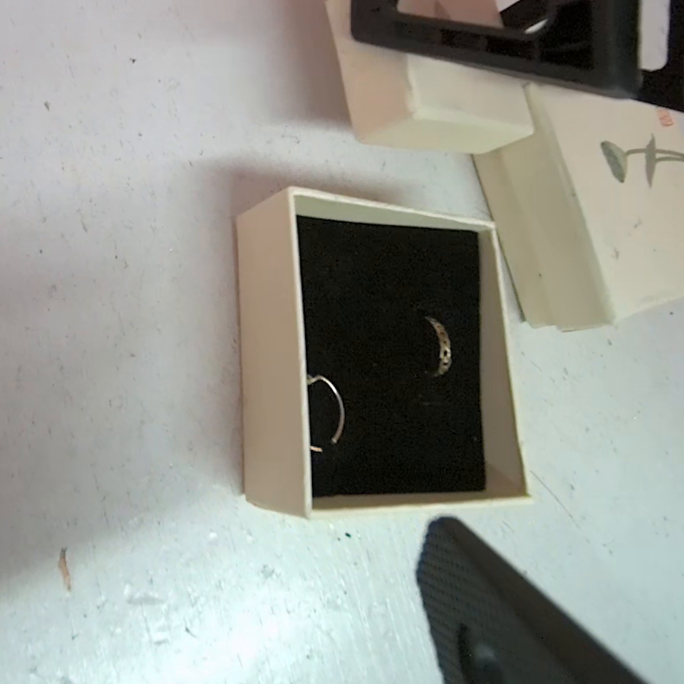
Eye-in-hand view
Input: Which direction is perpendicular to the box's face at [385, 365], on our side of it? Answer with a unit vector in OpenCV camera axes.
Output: x=0.55, y=-0.06, z=-0.83
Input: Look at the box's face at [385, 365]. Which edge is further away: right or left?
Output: The right edge.
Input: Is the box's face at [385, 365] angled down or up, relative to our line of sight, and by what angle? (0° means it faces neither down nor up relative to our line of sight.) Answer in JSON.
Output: {"direction": "up", "degrees": 3}
